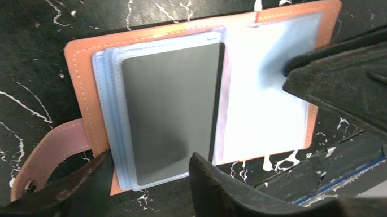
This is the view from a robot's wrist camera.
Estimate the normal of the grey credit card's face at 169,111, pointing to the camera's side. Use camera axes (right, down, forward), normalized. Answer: [0.44, 0.43, -0.79]
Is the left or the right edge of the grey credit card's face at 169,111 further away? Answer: The right edge.
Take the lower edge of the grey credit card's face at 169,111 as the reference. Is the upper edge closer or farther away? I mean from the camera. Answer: Closer.
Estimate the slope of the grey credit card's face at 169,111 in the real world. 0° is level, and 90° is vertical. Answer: 3°.
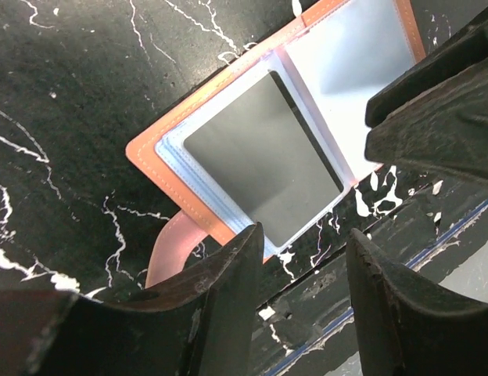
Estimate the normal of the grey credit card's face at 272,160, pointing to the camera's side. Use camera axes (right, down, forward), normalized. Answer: [0.35, 0.40, -0.85]
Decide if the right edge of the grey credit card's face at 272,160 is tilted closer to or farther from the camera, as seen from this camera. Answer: Farther from the camera.
